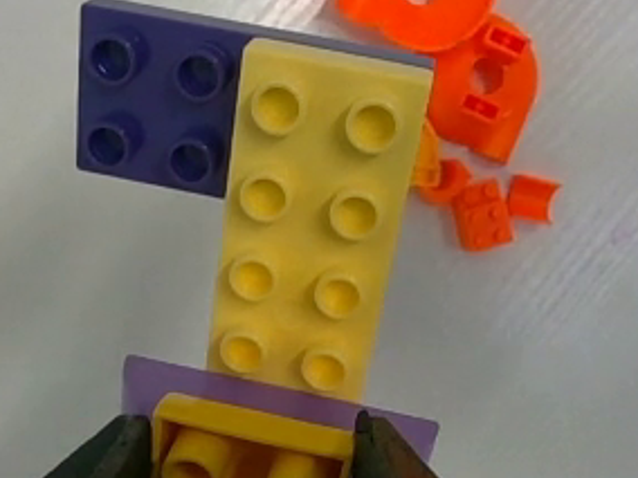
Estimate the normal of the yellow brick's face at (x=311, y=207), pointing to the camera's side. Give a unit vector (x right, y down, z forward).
[-0.07, 0.32, -0.94]
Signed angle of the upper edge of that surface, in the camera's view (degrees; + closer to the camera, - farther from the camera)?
17
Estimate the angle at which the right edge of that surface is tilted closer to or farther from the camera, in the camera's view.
5 deg closer
